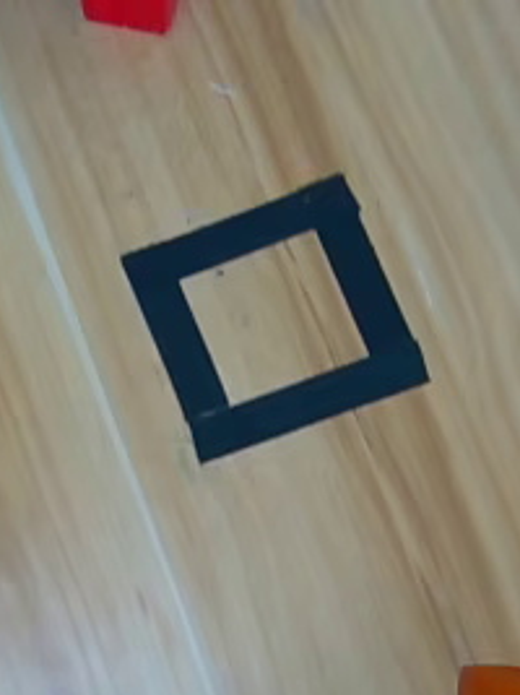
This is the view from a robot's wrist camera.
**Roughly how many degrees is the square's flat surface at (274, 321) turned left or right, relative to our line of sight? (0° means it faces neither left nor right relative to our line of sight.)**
Right by 2°

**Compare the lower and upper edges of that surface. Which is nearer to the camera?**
Lower

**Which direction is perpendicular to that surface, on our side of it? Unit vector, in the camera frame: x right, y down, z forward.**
[0.02, -0.39, -0.92]

